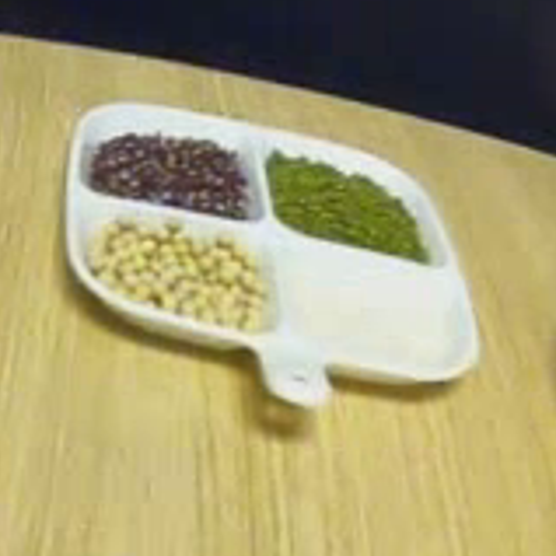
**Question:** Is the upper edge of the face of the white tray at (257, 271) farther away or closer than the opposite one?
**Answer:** farther away

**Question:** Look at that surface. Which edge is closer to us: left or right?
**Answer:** the left edge

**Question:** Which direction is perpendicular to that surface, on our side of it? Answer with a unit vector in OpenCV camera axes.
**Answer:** [0.26, -0.77, -0.59]

